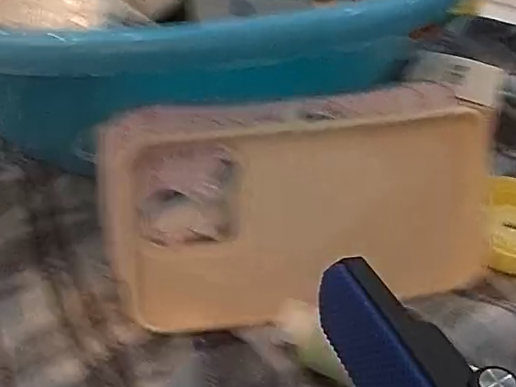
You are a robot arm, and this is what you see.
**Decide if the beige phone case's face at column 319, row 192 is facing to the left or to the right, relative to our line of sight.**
Right.

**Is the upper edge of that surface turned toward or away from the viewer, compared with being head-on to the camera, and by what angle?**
5 degrees toward.

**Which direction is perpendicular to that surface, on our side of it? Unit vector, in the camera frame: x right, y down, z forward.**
(0.15, 0.09, -0.98)

